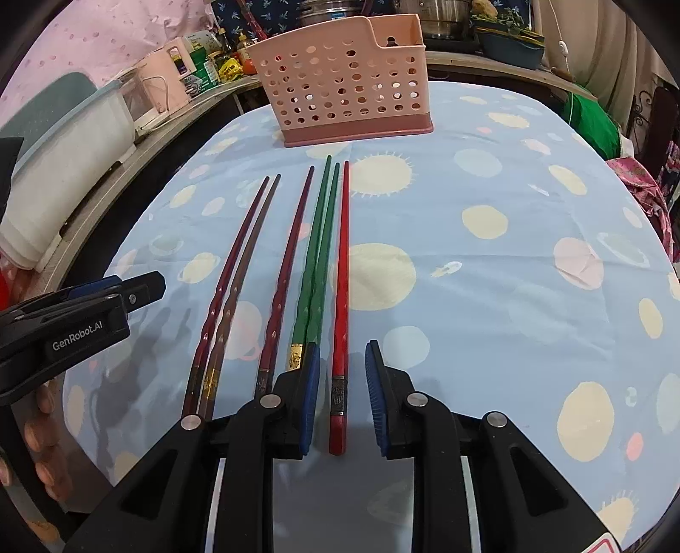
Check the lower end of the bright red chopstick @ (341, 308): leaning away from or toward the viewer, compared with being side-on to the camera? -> Toward
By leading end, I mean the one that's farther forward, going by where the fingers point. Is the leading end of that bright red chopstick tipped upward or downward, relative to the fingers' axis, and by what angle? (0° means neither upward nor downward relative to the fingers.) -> Up by 41°
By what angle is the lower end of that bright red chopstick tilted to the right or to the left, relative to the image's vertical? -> Left by 2°
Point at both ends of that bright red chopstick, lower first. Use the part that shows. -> (336, 455) and (346, 161)
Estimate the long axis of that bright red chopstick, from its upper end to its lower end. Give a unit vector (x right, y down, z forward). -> (-0.03, 0.81, -0.58)
